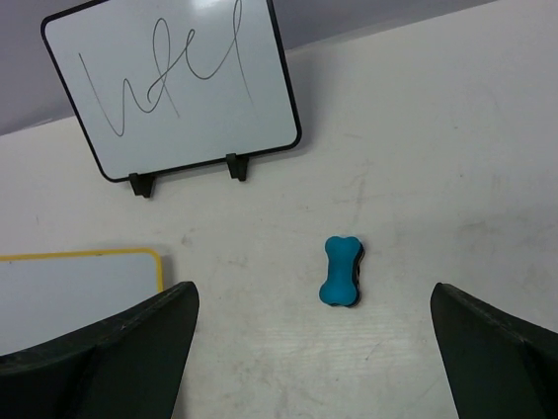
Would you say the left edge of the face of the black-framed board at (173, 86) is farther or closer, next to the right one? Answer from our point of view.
Farther
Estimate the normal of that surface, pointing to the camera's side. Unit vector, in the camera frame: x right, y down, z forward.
(-0.30, 0.34, -0.89)
